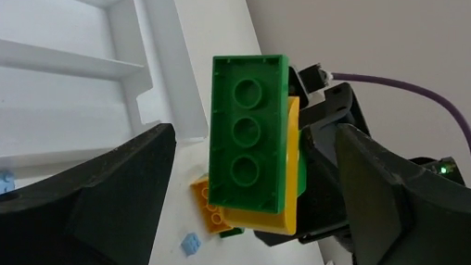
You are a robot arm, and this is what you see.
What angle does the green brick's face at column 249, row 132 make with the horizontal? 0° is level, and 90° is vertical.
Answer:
87°
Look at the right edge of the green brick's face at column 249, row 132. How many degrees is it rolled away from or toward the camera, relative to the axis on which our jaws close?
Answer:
17° toward
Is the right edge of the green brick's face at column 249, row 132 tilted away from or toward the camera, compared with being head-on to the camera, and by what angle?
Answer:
21° toward
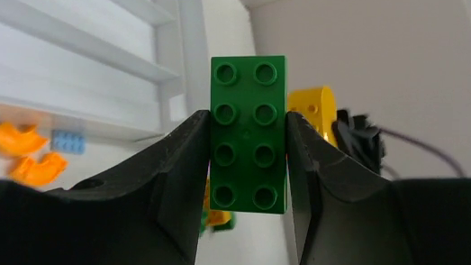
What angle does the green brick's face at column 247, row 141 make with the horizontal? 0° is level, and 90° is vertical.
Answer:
79°
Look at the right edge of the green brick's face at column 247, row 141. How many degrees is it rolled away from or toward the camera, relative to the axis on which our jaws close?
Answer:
4° toward
